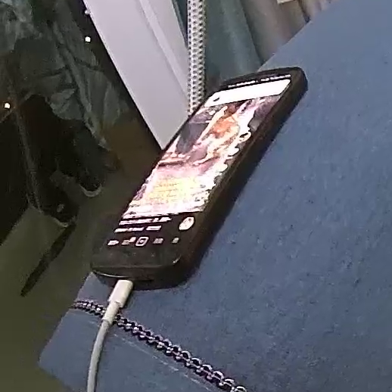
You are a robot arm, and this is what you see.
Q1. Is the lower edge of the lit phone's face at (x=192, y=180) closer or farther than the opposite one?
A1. Closer

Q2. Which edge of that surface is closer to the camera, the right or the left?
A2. Right

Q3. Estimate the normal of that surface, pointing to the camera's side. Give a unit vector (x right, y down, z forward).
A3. (-0.48, -0.72, -0.50)

